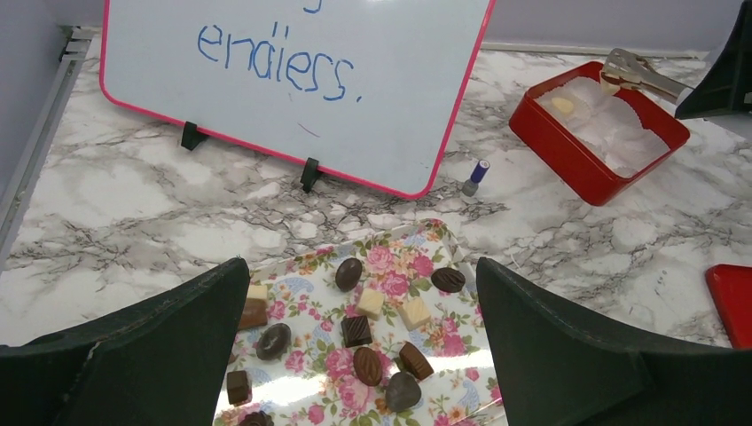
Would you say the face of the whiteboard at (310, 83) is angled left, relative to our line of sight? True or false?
true
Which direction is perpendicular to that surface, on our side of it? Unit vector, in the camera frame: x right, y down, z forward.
[-0.15, 0.24, -0.96]
